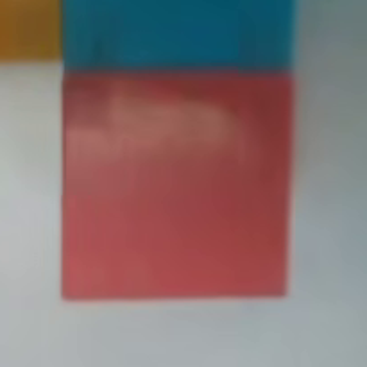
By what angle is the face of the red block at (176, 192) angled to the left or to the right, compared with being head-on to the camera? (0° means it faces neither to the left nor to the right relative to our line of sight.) Right by 1°.
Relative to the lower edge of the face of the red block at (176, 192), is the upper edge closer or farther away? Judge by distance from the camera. Closer.
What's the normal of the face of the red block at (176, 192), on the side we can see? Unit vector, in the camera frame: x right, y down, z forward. [0.02, 0.37, -0.93]
